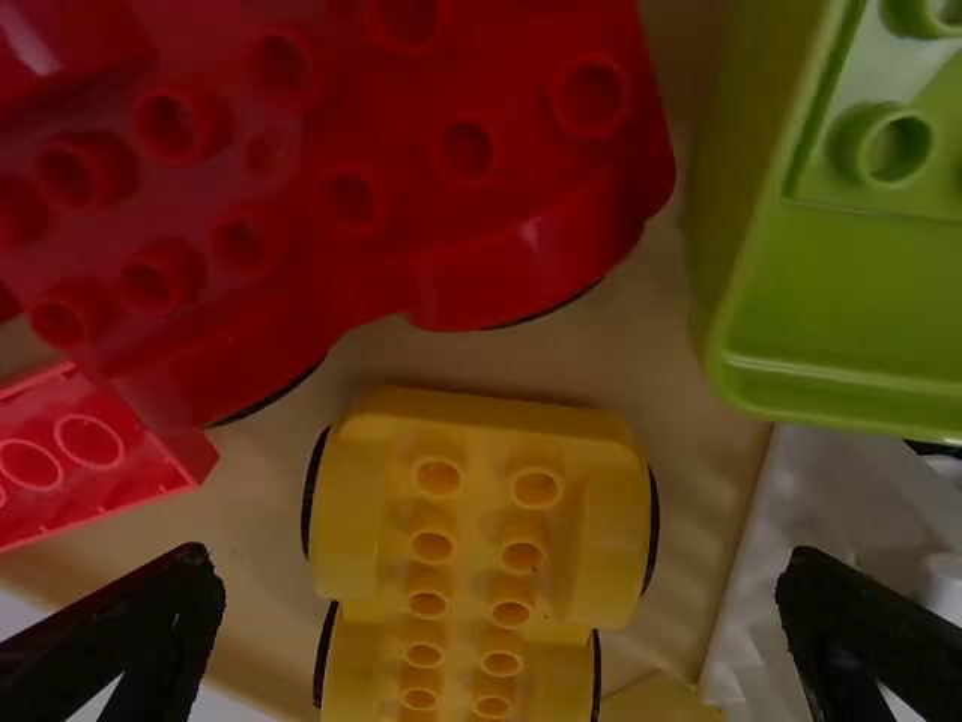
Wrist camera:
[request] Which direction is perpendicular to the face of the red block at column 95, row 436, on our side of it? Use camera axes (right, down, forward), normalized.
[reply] [-0.06, 0.53, -0.85]
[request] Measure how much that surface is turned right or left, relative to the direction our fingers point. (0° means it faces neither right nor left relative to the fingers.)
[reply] Left by 3 degrees
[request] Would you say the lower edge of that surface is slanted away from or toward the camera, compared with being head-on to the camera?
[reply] Away
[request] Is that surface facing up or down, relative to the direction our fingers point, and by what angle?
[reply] Down by 6 degrees
